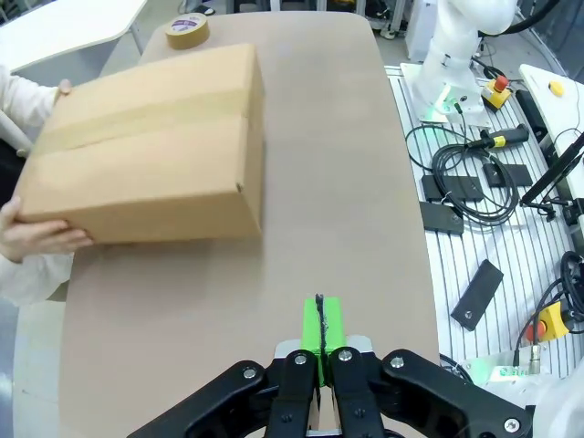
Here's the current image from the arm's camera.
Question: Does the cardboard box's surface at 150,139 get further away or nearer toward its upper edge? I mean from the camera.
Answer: further away

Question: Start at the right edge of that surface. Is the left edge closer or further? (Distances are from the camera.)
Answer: further

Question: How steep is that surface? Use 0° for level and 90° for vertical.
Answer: 5 degrees

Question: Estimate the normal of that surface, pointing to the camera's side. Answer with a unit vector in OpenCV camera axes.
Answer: x=-0.10, y=-0.44, z=-0.89

